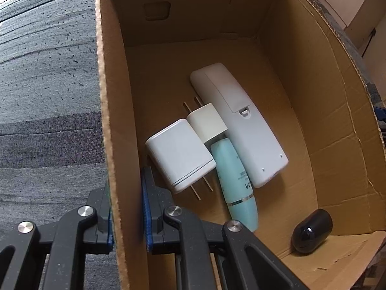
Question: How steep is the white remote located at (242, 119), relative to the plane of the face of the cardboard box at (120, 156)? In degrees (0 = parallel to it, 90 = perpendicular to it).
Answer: 16°

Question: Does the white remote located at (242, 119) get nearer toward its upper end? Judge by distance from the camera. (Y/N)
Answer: N

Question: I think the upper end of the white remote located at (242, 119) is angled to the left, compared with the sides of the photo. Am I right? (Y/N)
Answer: Y

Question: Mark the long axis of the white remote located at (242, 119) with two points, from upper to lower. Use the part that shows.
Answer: (203, 63) and (273, 178)

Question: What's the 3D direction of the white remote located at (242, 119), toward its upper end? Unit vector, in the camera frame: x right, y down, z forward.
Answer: (-0.46, -0.86, 0.20)

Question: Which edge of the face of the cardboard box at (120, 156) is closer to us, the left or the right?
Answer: the left edge

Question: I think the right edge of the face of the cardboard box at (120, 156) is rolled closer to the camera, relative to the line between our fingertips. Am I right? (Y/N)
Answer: N

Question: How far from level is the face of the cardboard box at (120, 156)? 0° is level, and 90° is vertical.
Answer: 76°

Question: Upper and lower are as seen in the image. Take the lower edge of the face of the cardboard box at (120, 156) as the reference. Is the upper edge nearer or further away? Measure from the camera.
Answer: further away

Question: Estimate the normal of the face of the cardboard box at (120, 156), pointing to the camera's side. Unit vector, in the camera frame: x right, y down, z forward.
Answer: (0.98, -0.20, 0.06)

